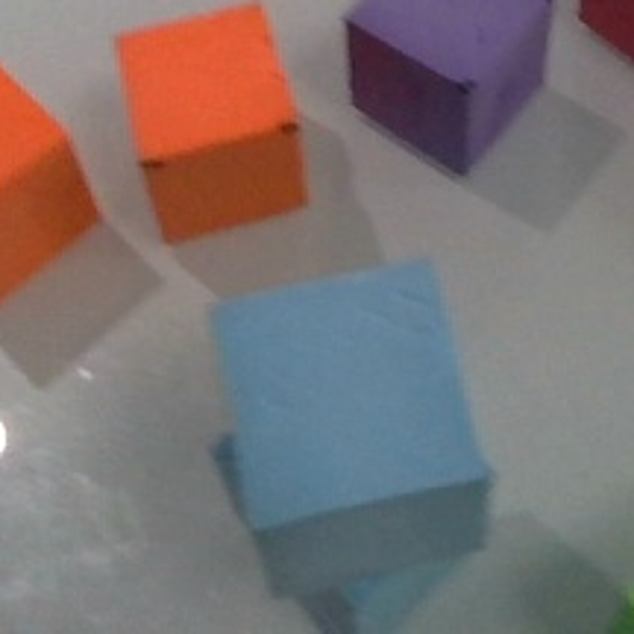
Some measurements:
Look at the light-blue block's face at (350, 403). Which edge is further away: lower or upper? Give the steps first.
Normal (right, down, forward): [-0.09, -0.42, -0.90]
Result: Upper.
